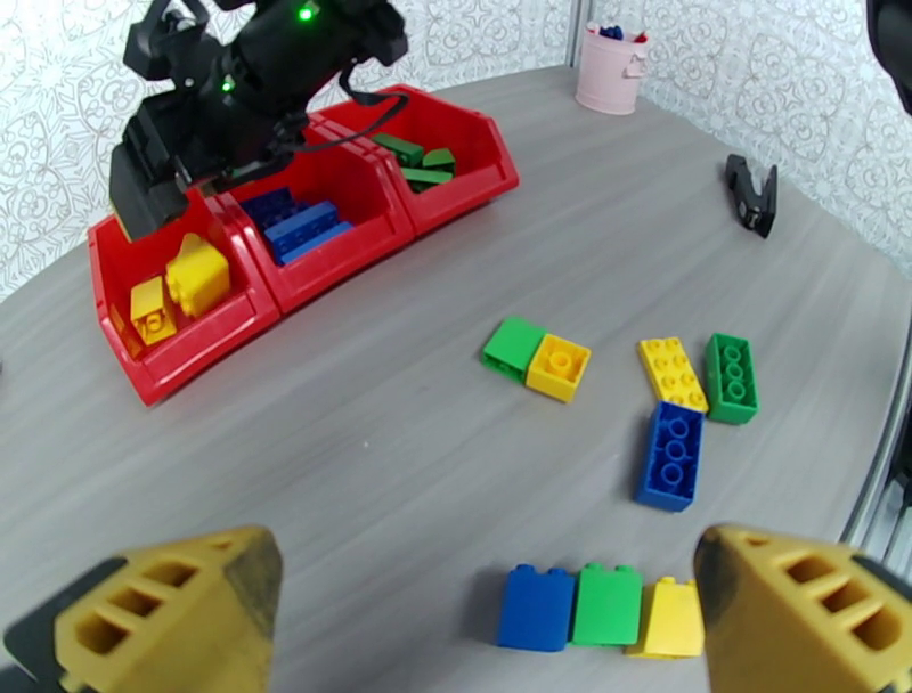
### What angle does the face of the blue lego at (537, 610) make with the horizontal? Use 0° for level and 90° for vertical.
1 degree

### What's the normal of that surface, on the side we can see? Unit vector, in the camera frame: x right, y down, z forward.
x=-0.02, y=-0.62, z=-0.79

